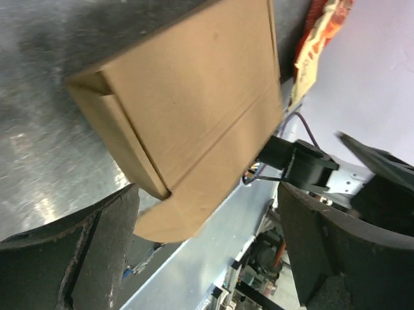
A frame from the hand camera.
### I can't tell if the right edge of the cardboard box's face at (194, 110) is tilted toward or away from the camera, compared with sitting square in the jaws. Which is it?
away

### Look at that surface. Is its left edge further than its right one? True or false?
false

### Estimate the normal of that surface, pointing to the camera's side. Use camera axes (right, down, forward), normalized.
(0.77, 0.18, -0.61)

